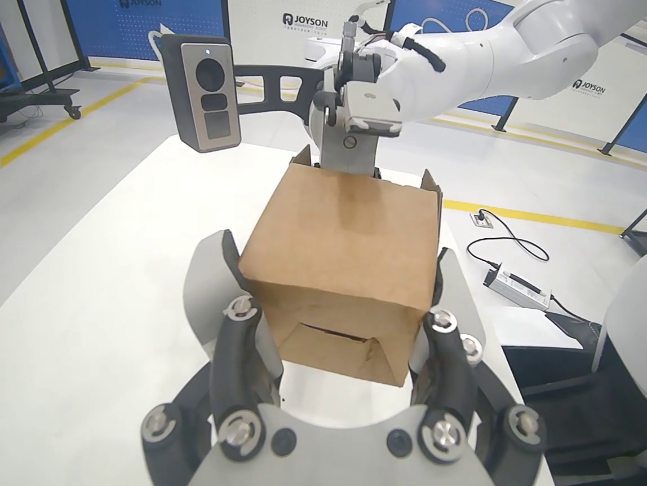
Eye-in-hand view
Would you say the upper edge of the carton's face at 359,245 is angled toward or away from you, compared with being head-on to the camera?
Away.

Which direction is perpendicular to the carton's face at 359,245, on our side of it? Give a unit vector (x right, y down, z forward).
x=0.00, y=-0.61, z=-0.80

